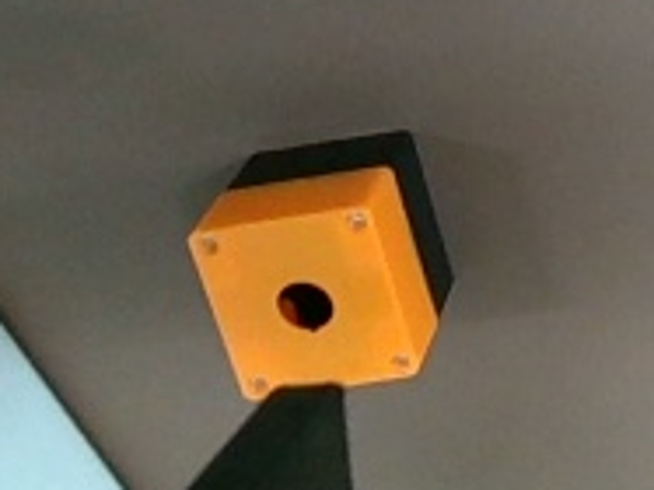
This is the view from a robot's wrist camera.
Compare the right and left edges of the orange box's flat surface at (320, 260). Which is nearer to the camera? the right edge
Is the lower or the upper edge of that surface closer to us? the upper edge
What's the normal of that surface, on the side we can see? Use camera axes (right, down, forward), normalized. x=-0.29, y=0.52, z=-0.80
